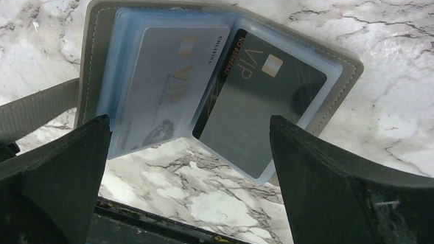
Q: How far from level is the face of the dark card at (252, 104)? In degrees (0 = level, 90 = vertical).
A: 11°.
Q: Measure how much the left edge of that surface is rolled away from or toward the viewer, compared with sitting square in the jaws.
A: Away by 29°.
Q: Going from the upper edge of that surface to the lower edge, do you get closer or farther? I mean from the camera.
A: Farther.
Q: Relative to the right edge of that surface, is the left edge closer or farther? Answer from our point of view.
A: Farther.
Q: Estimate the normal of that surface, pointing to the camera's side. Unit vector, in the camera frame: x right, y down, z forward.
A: [-0.45, 0.42, -0.79]
